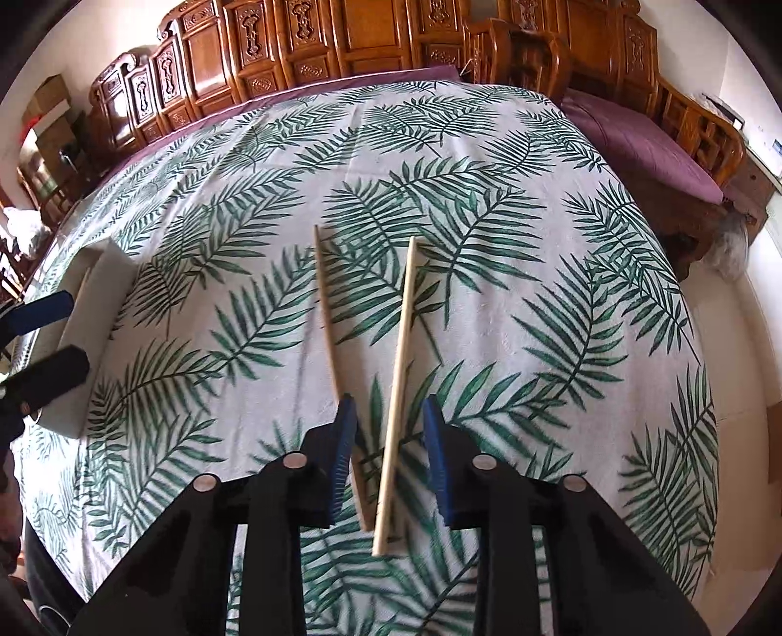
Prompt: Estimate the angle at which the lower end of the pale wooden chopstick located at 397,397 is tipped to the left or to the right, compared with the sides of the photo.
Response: 6° to the left.

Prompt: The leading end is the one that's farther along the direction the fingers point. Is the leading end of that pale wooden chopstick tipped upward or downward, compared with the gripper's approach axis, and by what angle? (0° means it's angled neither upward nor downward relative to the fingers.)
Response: 48° upward.

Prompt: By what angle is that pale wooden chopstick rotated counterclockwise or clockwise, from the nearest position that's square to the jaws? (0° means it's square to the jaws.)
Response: 9° clockwise.

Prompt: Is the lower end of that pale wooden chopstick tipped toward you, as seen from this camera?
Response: Yes.

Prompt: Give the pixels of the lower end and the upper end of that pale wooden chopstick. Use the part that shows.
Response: 377,556 and 413,236

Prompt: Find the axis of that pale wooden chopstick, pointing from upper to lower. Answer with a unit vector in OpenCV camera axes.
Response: x=-0.11, y=0.86, z=-0.49

